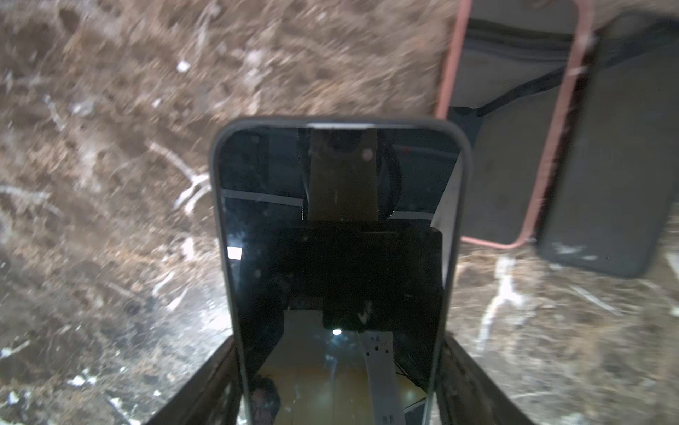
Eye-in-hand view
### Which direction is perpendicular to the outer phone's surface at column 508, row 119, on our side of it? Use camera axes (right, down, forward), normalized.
[-0.05, 0.13, -0.99]

